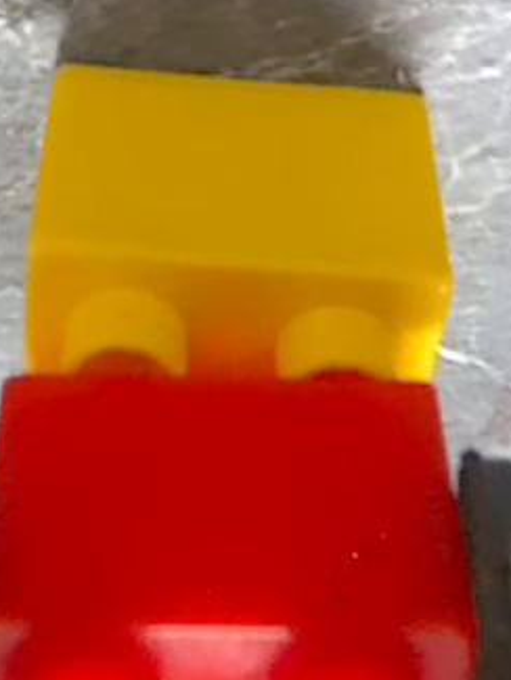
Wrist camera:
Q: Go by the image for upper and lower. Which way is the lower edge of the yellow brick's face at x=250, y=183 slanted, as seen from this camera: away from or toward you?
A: Toward
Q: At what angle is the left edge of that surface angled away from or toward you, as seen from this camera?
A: 6° toward
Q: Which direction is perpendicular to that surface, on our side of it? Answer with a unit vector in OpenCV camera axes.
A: [0.09, -0.59, -0.80]
